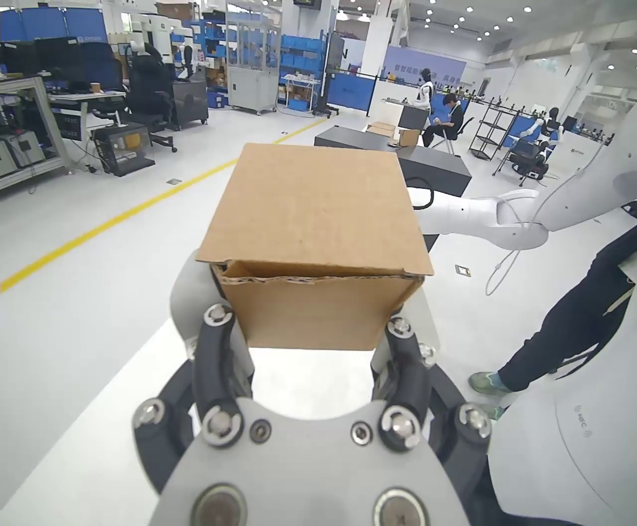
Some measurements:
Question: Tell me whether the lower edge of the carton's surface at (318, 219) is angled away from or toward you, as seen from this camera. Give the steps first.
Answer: Normal (right, down, forward): x=0.06, y=-0.58, z=-0.81
Result: toward

